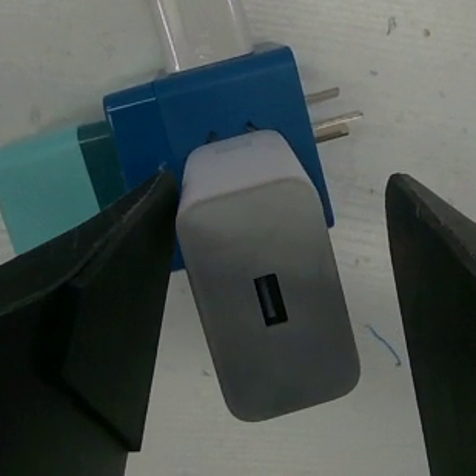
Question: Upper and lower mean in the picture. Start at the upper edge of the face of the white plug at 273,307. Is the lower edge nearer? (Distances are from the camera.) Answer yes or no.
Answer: No

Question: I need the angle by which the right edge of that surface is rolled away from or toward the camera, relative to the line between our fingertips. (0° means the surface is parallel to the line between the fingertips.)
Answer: Away by 4 degrees

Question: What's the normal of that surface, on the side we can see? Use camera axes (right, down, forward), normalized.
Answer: (-0.02, 0.27, -0.96)

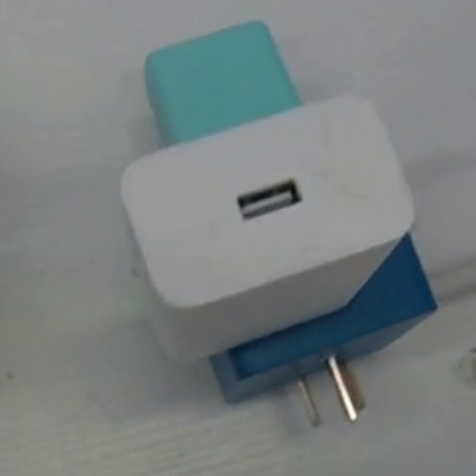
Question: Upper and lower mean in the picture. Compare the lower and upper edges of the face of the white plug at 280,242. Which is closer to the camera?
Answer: Lower

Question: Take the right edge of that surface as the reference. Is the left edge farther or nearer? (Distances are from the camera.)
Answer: Nearer

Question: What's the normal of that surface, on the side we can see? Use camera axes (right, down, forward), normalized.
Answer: (0.09, -0.35, -0.93)

